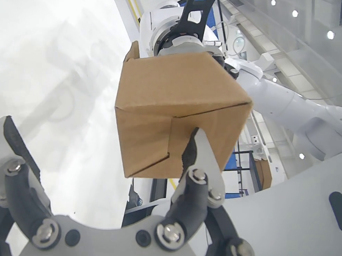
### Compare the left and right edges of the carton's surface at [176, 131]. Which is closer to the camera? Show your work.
Normal (right, down, forward): x=0.15, y=0.67, z=-0.73
Result: The left edge.

